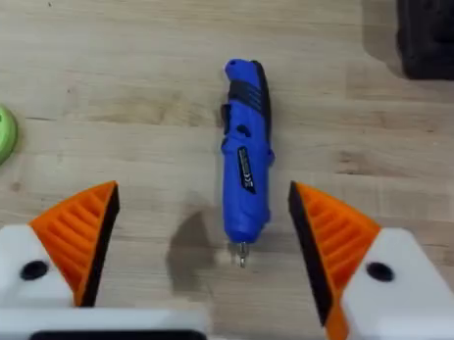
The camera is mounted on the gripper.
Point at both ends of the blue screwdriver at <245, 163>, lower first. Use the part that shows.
<241, 266> and <249, 58>
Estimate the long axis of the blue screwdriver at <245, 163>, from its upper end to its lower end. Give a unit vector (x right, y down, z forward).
(-0.05, 0.96, -0.27)
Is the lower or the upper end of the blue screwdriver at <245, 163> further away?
upper
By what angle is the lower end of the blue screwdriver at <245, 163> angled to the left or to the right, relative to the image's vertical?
2° left
